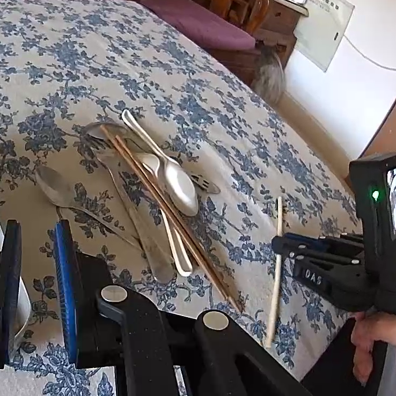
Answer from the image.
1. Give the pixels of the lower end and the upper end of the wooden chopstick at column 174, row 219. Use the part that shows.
column 238, row 315 and column 104, row 125
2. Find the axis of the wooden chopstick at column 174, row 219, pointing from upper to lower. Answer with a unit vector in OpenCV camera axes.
(0.61, 0.77, -0.18)
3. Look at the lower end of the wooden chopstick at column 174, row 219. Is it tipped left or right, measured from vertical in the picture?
Right.
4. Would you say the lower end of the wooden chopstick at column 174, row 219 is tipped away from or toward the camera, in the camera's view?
Toward the camera.
